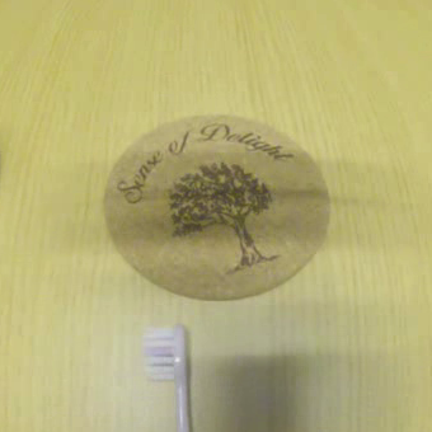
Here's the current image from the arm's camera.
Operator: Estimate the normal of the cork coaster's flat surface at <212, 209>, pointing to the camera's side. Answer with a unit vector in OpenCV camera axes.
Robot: [-0.01, -0.47, -0.88]
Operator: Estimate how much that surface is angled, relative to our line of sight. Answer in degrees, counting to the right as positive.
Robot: -1
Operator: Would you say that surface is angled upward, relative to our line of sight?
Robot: yes
